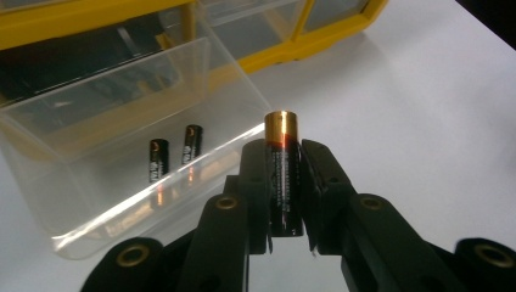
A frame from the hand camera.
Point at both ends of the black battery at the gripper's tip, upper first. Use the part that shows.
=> 281,111 and 286,236
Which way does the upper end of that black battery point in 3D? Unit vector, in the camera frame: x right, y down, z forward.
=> x=-0.02, y=-0.98, z=0.17
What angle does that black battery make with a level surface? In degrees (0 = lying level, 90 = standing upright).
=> 13°
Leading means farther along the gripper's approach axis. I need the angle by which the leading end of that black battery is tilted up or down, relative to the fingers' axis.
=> 63° up
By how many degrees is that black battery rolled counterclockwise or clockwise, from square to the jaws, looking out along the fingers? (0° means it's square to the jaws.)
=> 1° counterclockwise
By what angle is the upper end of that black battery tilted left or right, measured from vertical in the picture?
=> 2° left
